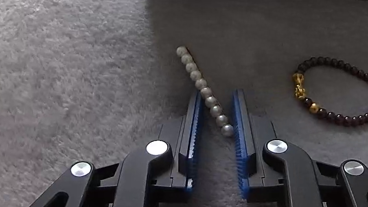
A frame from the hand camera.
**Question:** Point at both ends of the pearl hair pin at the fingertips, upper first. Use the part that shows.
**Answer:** (x=179, y=46) and (x=231, y=136)

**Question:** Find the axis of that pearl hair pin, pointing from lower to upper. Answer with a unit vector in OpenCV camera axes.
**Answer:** [-0.40, -0.80, 0.45]

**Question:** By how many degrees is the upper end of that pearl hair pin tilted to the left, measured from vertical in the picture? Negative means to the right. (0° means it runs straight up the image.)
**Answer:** 30

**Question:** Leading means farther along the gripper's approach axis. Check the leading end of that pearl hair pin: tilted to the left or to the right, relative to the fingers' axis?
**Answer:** Left.

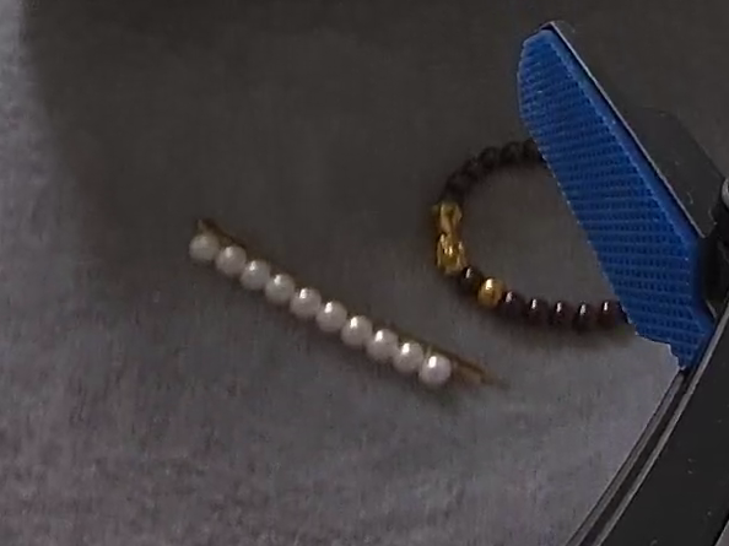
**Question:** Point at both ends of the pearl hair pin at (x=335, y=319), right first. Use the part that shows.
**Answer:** (x=487, y=392) and (x=189, y=233)

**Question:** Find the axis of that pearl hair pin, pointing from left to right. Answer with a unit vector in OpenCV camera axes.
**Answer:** [0.87, 0.49, -0.04]

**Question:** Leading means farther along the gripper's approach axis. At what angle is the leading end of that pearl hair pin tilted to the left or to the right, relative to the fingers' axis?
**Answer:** Left by 56°.

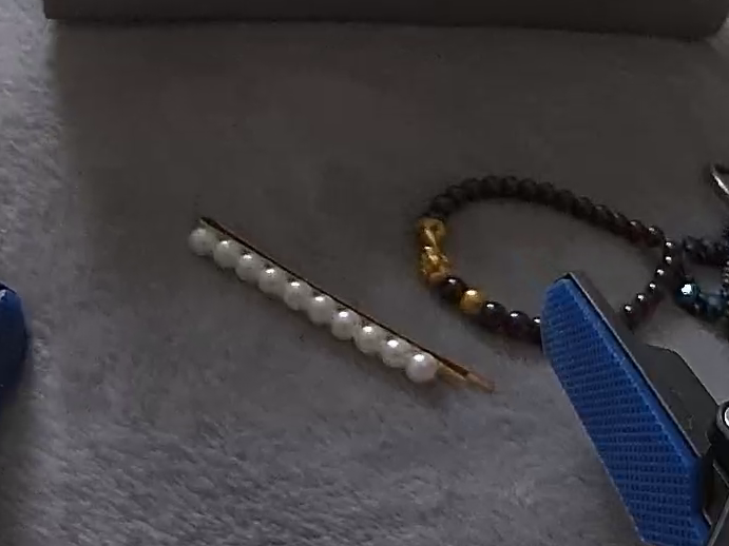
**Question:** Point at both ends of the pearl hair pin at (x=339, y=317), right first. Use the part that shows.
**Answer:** (x=488, y=399) and (x=192, y=229)

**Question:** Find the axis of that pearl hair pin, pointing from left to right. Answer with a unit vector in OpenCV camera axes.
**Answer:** [0.86, 0.49, -0.10]

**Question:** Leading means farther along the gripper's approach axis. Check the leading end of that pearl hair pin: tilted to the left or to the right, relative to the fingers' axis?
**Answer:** Left.

